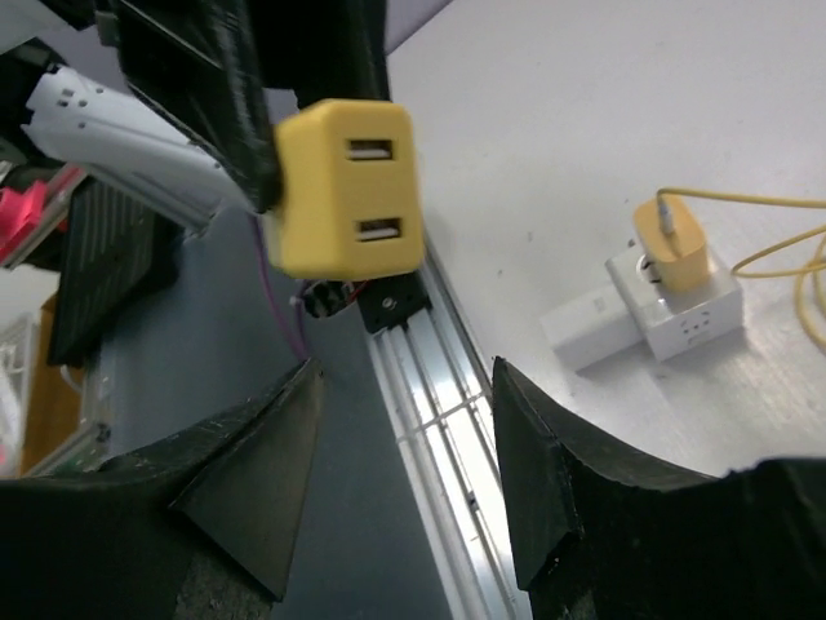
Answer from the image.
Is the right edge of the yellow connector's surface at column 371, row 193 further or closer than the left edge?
Further
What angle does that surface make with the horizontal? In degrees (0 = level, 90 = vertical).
72°
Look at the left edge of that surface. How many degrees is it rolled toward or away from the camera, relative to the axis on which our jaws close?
Toward the camera by 32°
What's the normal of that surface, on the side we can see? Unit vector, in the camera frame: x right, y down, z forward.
(0.51, 0.14, -0.85)
